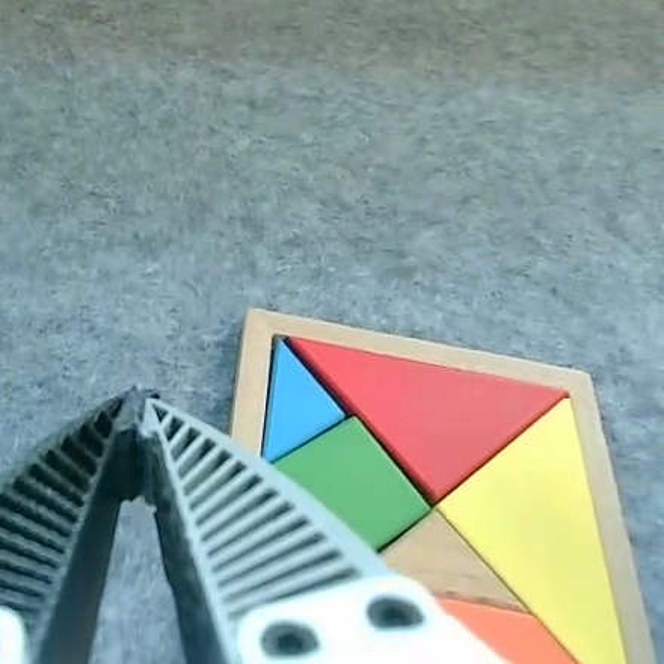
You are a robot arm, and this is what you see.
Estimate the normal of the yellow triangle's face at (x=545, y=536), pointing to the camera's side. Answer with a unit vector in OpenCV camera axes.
[0.29, -0.58, -0.76]
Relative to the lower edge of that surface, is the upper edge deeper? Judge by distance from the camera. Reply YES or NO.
YES
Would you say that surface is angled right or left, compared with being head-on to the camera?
Right
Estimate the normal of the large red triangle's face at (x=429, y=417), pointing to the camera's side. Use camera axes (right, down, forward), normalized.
[0.27, -0.59, -0.76]
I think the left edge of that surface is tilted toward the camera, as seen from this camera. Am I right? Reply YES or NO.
YES
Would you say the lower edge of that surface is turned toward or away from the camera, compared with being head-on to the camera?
Toward
